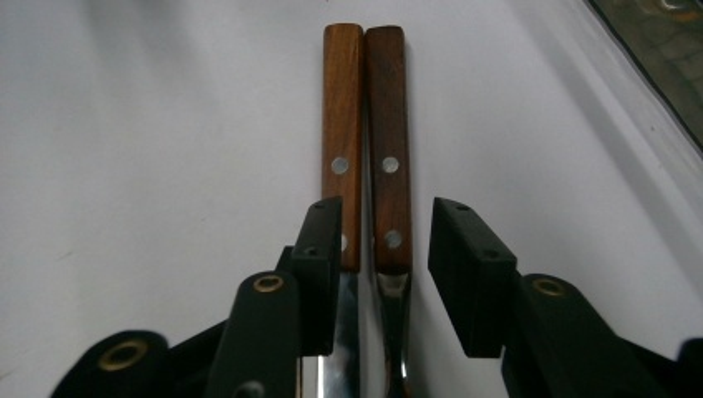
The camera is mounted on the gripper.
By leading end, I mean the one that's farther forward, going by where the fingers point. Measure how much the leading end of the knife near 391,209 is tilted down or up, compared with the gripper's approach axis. up by 56 degrees
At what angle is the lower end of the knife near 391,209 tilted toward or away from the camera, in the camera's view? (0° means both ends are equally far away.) toward by 18 degrees
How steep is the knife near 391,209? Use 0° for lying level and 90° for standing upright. 1 degree
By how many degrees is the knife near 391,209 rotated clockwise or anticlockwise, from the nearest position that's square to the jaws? anticlockwise by 1 degree
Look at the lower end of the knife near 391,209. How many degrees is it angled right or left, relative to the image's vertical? right by 2 degrees
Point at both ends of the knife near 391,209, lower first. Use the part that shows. 397,397 and 384,26
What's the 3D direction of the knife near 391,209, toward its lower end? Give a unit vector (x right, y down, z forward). [0.01, 0.96, -0.27]
